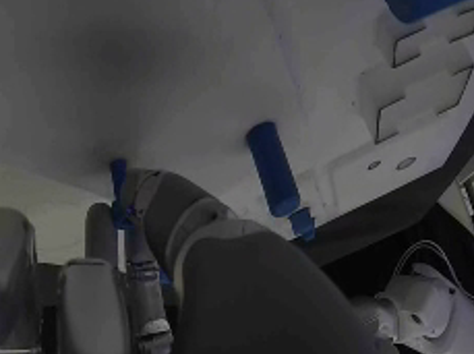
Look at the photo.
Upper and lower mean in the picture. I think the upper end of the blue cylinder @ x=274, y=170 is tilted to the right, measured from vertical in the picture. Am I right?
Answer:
no
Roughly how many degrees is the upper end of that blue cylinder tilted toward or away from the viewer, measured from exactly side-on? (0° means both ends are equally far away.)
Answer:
away from the viewer by 22°
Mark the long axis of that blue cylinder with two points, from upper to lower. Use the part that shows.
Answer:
x=258, y=124 and x=288, y=215
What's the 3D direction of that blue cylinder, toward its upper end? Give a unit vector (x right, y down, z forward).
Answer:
x=-0.32, y=-0.86, z=0.40
